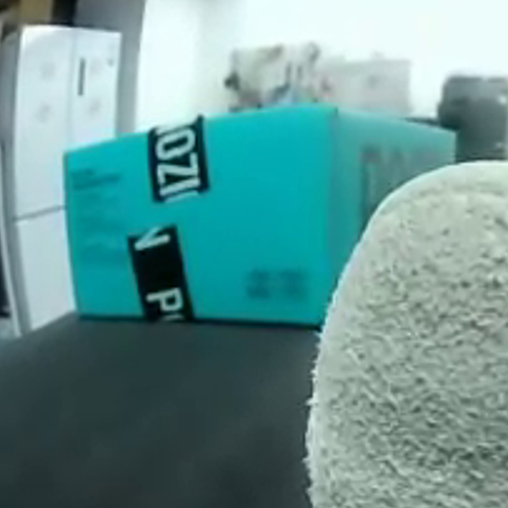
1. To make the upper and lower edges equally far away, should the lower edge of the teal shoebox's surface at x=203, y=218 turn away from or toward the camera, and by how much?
turn it 10 deg toward the camera
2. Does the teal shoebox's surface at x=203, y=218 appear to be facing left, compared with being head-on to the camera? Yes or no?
yes
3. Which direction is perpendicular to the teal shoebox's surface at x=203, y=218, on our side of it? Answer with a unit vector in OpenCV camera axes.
[-0.51, 0.19, -0.84]
